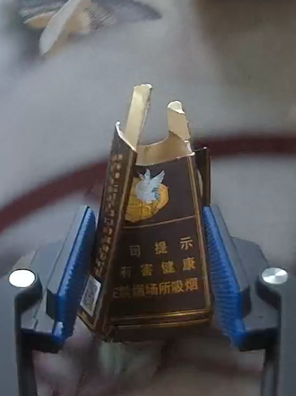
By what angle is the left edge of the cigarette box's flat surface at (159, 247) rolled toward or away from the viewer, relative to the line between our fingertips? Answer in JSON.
{"direction": "away", "degrees": 12}
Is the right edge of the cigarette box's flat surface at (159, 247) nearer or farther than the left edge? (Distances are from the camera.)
Nearer.
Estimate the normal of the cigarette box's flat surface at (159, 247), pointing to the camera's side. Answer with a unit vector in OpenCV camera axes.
[-0.20, -0.04, -0.98]
